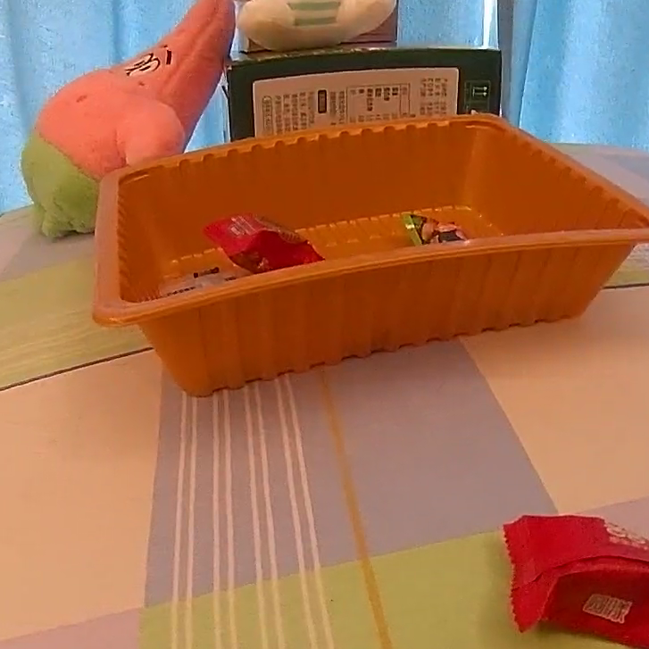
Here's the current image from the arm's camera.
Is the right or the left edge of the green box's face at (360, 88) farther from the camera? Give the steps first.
Normal (right, down, forward): [0.18, 0.37, -0.91]
Result: right
